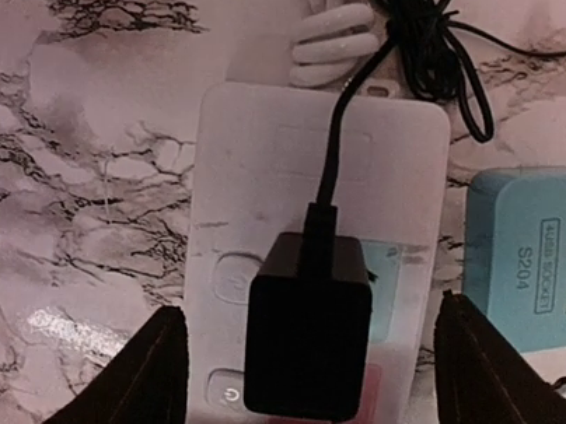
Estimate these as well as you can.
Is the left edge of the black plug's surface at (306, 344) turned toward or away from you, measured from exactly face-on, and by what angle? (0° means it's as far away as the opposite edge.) 2° away
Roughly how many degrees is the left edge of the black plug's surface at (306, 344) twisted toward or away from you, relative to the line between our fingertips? 2° away
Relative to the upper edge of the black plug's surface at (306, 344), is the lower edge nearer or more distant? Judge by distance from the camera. more distant
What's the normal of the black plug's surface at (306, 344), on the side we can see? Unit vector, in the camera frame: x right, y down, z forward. x=-0.07, y=0.12, z=-0.99
